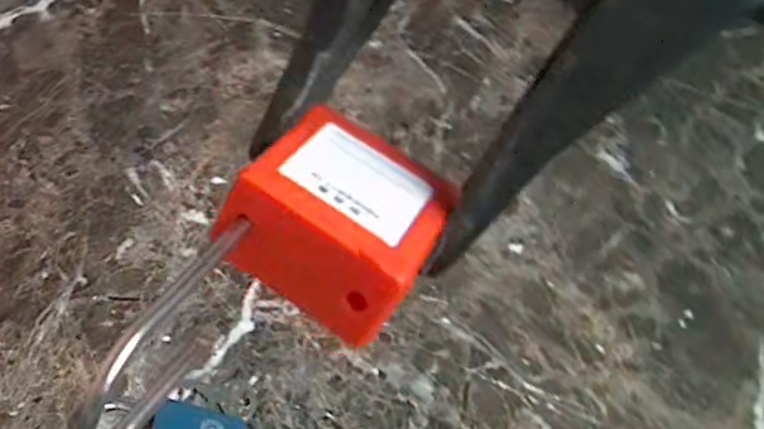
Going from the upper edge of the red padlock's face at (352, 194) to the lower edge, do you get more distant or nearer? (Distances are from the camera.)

Nearer

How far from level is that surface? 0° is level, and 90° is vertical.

16°

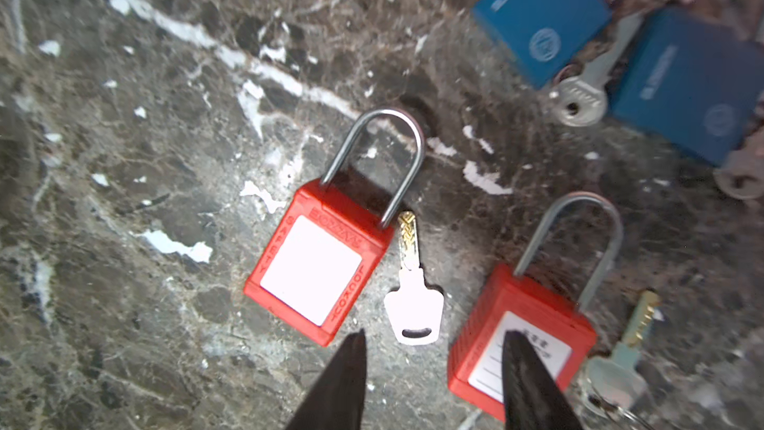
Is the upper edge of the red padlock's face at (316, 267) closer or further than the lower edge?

Closer

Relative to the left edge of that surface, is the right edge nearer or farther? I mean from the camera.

Nearer

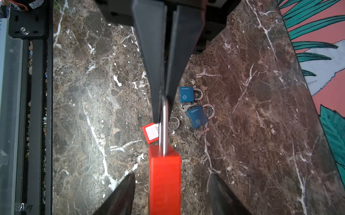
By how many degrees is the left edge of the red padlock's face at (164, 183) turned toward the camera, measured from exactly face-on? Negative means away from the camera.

9

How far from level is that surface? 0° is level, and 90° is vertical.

11°

